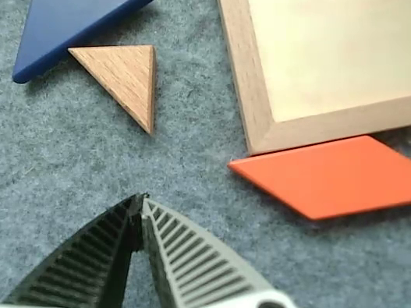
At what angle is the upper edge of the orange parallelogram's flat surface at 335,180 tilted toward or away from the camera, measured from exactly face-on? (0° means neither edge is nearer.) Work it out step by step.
Normal (right, down, forward): (-0.03, -0.10, -0.99)
Result: away from the camera by 2°
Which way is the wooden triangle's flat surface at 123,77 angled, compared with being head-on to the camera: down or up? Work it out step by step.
Normal (right, down, forward): (-0.01, -0.11, -0.99)
Result: up
